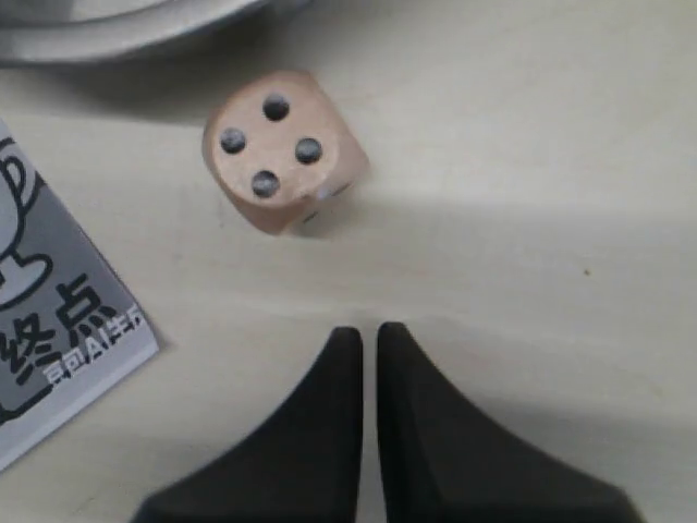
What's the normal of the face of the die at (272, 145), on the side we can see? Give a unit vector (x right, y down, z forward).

(-0.07, 0.06, -1.00)

